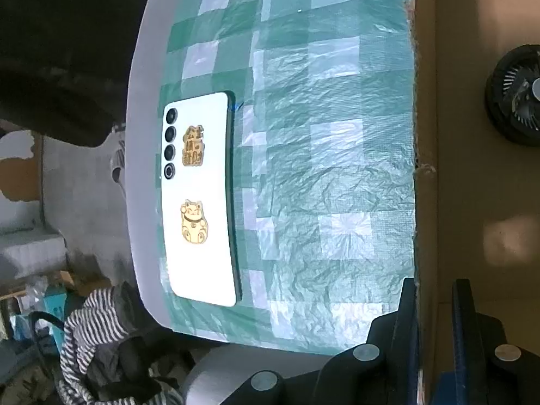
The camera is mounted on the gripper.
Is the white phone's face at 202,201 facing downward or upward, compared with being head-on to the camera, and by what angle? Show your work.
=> Normal (right, down, forward): x=-0.47, y=0.07, z=-0.88
Result: downward by 5°
